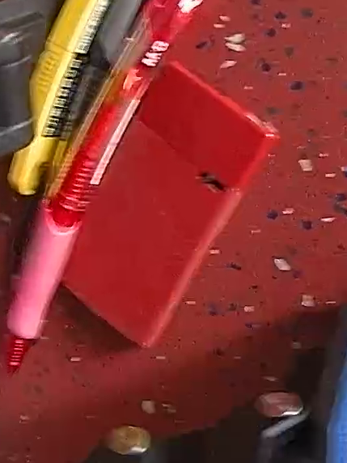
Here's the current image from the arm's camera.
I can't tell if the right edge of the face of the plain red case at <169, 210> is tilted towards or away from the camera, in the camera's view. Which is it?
towards

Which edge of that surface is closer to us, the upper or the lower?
upper

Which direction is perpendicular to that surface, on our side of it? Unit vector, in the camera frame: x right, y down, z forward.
(-0.38, 0.20, -0.90)

